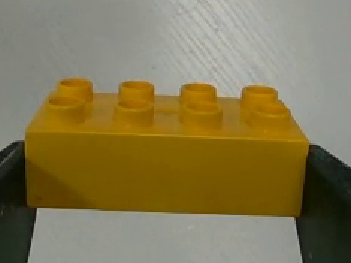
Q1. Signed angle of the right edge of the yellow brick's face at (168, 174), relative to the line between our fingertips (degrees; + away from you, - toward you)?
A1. 2

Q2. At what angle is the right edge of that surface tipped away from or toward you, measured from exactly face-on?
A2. away from me by 1°

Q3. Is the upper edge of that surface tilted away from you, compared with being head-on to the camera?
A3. no

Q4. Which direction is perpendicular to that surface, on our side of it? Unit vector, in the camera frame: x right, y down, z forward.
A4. x=0.04, y=0.34, z=-0.94

